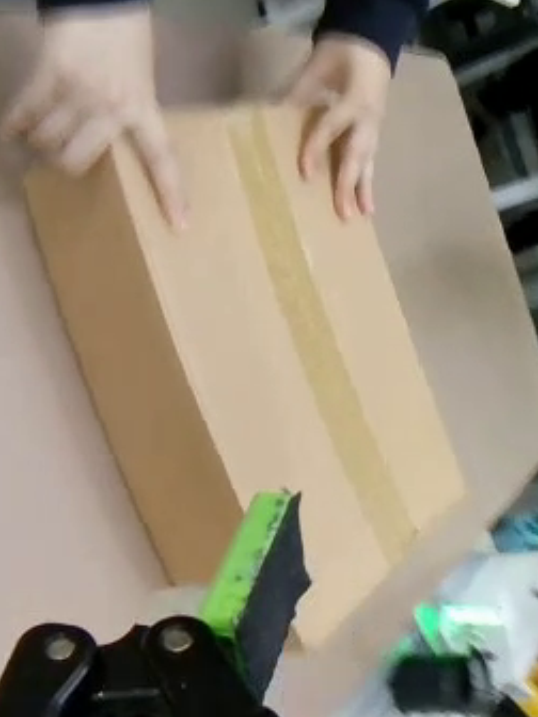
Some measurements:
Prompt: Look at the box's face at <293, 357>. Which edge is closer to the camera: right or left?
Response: the left edge

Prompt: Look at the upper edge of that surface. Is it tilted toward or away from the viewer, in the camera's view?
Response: away from the viewer

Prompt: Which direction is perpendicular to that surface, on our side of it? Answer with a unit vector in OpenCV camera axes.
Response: (0.70, -0.21, -0.68)

